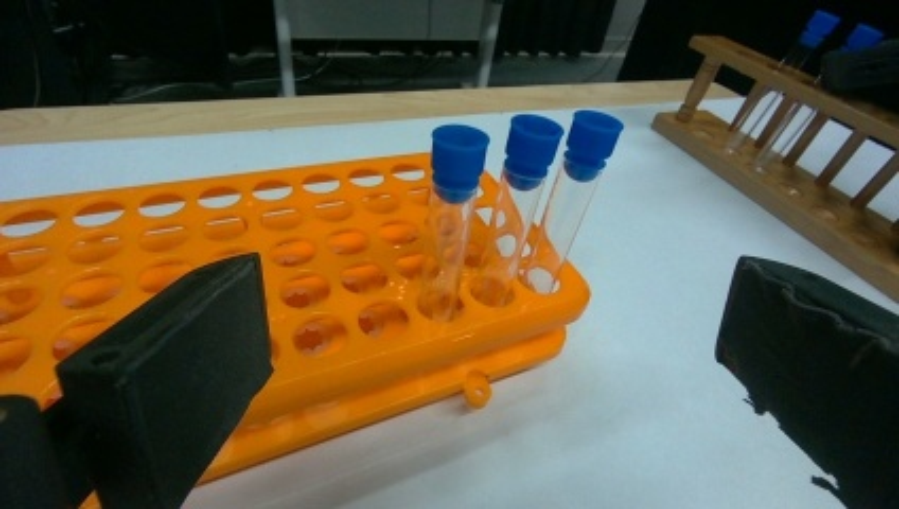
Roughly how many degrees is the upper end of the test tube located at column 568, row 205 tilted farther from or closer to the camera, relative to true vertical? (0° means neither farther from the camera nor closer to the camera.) farther by 1 degree
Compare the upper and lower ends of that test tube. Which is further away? lower
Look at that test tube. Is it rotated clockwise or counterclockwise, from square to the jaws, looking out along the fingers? CW
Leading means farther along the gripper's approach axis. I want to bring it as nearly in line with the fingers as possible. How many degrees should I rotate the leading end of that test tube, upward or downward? turn it up by 66 degrees
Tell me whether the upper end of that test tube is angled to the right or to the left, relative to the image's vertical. right
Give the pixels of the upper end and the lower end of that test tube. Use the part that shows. column 604, row 113 and column 533, row 290
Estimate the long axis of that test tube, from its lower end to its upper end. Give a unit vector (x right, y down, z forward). [0.16, -0.73, -0.66]
